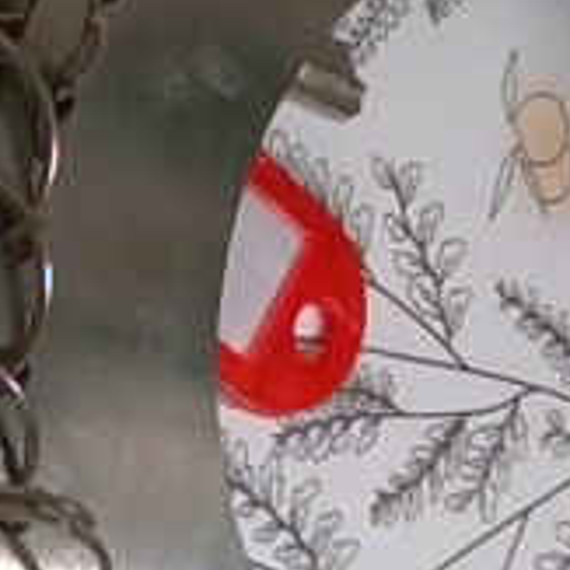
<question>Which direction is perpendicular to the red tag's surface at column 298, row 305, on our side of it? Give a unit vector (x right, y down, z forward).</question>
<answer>[0.63, -0.03, -0.77]</answer>
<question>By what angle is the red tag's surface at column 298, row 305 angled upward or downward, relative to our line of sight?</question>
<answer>1 degree upward.</answer>
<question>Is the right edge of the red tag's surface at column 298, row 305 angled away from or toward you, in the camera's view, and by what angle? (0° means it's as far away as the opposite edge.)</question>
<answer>40 degrees away from me.</answer>
